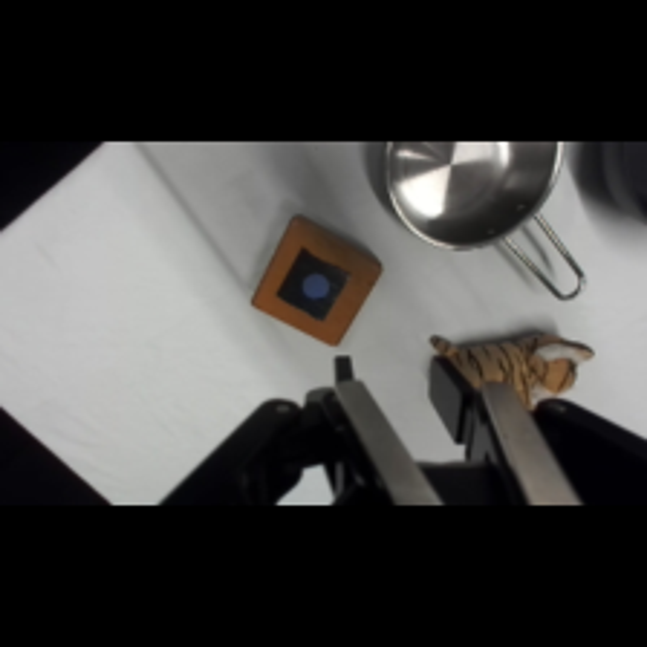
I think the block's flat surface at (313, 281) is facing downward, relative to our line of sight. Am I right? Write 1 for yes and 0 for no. 1
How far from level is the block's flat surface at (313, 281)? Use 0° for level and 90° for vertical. 1 degree
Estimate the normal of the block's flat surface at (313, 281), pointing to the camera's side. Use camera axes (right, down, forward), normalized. (0.00, 0.31, -0.95)
